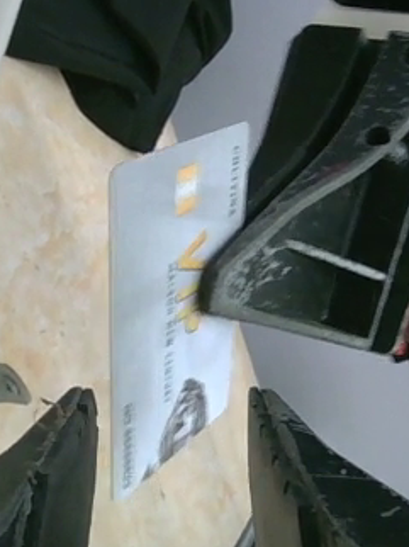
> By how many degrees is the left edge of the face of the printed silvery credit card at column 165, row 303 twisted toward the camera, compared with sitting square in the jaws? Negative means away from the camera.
54
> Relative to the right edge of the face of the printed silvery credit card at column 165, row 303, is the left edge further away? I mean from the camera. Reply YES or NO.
NO
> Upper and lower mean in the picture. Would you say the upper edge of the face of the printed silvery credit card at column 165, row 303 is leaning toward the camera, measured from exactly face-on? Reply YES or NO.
YES
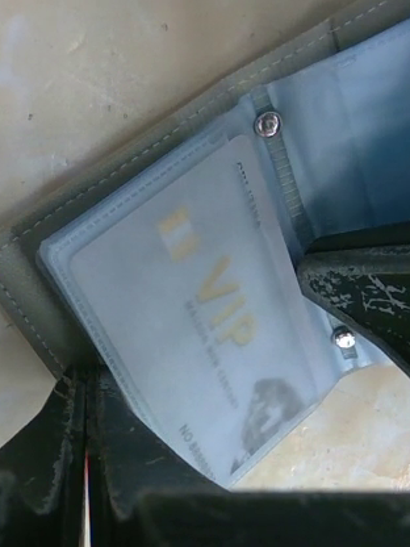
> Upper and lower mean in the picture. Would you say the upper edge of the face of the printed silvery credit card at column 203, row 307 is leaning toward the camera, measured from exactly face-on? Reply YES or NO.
YES
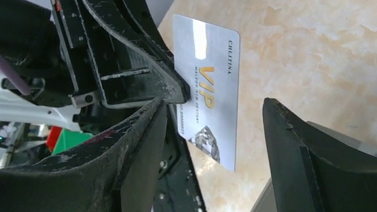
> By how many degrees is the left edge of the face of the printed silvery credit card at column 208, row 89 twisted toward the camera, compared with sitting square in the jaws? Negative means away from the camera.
-45
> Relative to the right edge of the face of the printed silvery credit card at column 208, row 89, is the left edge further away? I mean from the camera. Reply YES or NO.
YES
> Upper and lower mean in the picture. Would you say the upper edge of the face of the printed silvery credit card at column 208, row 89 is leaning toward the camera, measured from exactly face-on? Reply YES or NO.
YES
